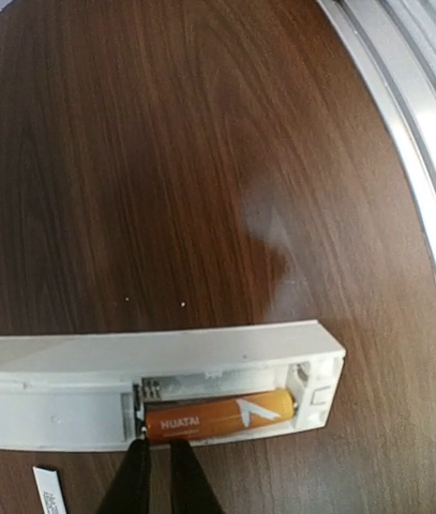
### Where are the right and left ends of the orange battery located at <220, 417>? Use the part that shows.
<294, 403> and <145, 427>

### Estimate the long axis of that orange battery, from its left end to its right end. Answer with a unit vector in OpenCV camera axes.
x=0.95, y=-0.05, z=0.30

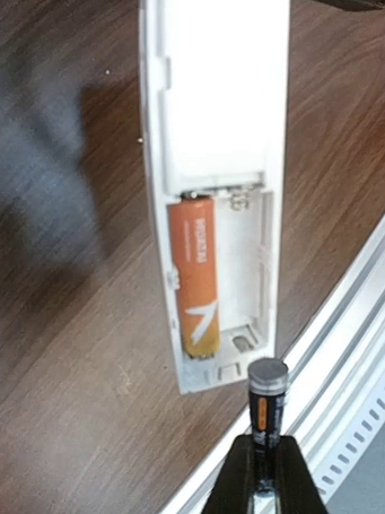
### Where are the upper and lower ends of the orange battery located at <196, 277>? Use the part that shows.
<192, 198> and <203, 356>

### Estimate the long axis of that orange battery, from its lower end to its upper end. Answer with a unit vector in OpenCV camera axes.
x=-0.06, y=-0.89, z=-0.45

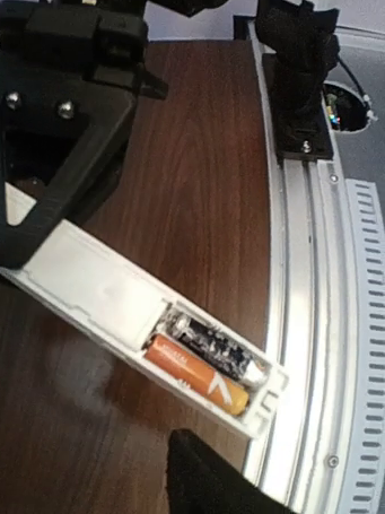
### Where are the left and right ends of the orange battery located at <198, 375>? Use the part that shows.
<150, 343> and <245, 407>

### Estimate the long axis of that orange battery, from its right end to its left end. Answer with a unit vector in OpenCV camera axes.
x=-0.84, y=-0.54, z=-0.08

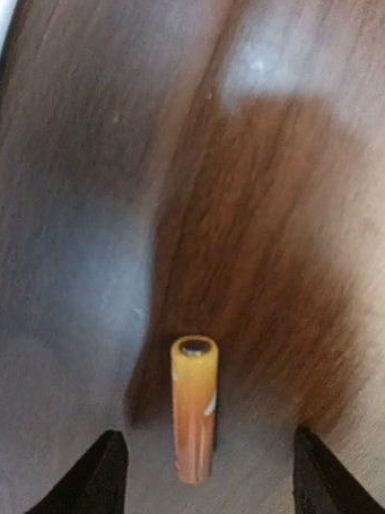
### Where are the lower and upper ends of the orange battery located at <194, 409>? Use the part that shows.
<195, 484> and <194, 334>

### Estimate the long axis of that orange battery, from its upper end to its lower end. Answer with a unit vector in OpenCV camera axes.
x=0.00, y=0.94, z=0.34

